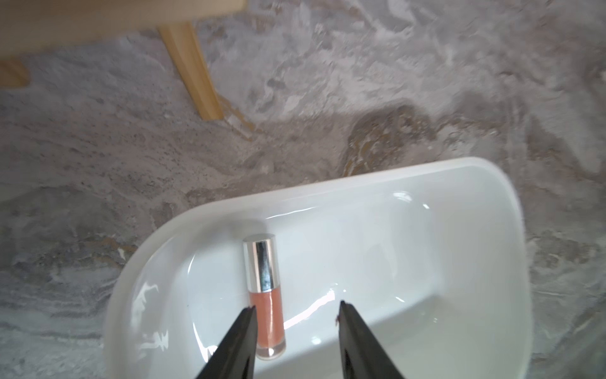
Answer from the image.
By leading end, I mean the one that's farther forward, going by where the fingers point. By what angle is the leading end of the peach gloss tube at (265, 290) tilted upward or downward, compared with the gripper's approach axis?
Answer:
63 deg up
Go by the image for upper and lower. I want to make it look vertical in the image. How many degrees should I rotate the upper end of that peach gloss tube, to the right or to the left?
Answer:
turn it 8 deg right
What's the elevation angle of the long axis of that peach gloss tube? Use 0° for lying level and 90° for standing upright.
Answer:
3 deg
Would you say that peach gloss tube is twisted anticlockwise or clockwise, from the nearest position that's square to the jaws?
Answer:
anticlockwise
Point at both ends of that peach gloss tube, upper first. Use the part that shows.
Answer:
(256, 234) and (275, 358)
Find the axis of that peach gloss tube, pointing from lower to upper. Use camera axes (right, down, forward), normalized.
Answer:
[-0.16, -0.99, 0.02]
